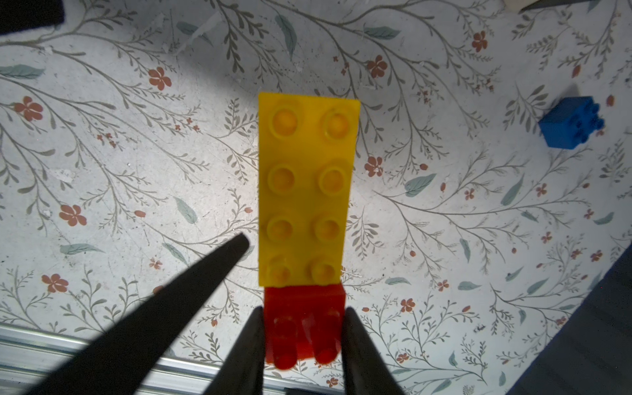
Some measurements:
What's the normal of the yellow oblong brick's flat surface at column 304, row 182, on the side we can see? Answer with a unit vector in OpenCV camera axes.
[0.18, 0.28, -0.94]
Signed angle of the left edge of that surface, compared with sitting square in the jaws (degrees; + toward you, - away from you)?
8
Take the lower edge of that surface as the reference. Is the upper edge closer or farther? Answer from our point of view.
closer
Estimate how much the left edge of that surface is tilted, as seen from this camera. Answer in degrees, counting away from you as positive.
-8
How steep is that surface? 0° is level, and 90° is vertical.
2 degrees
